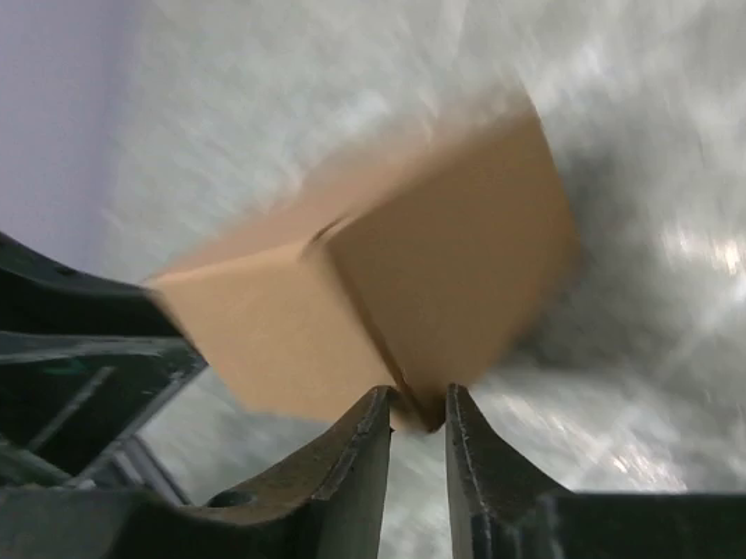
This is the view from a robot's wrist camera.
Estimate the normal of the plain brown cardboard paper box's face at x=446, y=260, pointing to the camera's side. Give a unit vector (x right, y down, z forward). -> [0.63, 0.04, -0.78]
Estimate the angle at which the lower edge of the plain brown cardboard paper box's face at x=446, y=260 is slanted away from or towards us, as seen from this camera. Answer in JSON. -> {"direction": "away", "degrees": 1}
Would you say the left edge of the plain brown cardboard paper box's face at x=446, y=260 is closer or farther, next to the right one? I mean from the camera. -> closer
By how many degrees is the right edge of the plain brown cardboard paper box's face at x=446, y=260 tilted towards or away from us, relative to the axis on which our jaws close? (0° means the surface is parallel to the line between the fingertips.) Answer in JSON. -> {"direction": "away", "degrees": 46}
